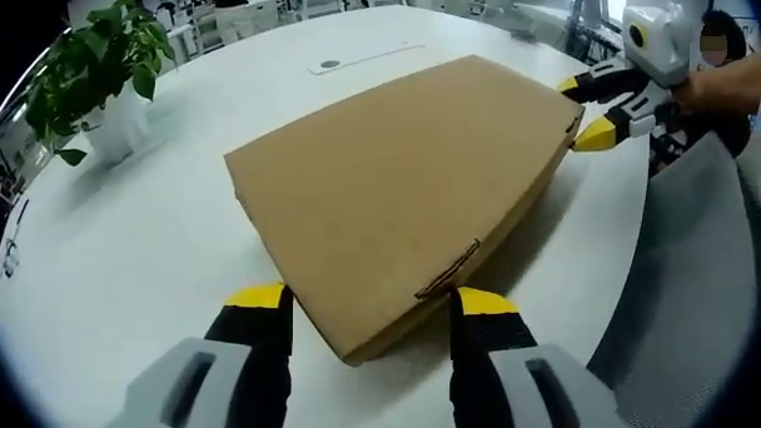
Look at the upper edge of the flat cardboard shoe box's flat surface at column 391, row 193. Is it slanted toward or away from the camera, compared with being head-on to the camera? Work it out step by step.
Normal (right, down, forward): (-0.03, -0.60, -0.80)
Result: Away.
